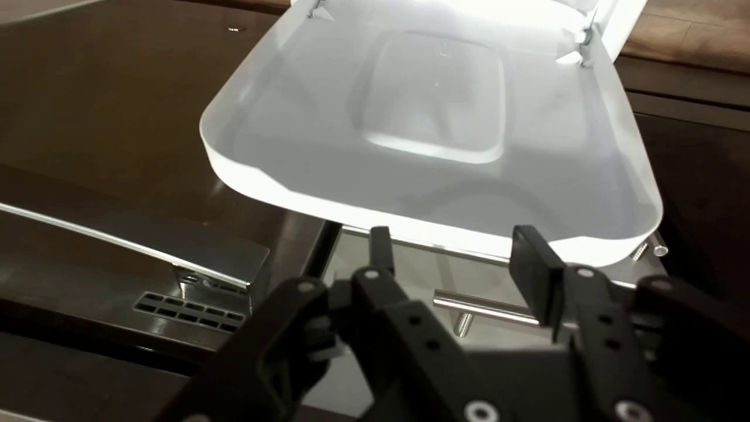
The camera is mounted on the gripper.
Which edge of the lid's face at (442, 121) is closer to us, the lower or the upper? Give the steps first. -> Normal (right, down, forward): [0.10, -0.67, -0.73]
Result: Lower
